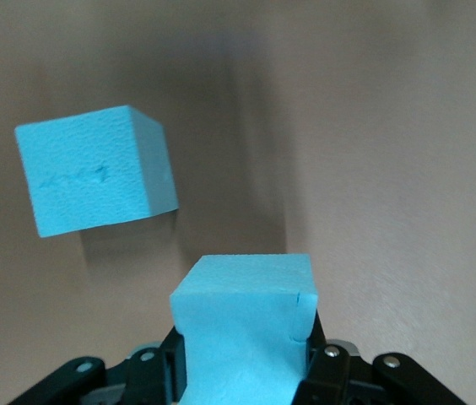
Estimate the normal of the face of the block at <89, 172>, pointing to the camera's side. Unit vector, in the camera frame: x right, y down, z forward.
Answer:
[-0.13, 0.02, -0.99]
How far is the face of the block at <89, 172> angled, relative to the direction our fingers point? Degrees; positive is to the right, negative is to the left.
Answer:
-2
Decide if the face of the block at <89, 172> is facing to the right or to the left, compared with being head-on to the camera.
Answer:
left
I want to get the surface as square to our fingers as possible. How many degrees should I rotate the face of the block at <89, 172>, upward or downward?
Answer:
turn it 5° down
